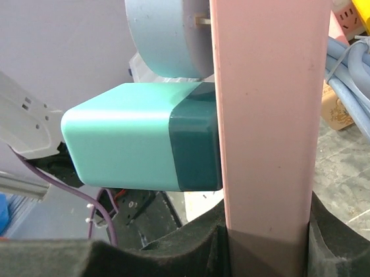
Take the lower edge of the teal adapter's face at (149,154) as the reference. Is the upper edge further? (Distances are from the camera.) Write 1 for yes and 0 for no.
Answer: 0
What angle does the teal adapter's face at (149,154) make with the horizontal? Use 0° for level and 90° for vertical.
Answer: 55°
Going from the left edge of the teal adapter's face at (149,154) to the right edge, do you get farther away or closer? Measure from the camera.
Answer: closer
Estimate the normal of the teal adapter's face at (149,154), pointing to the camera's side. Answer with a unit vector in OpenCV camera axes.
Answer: x=-0.34, y=0.36, z=-0.87
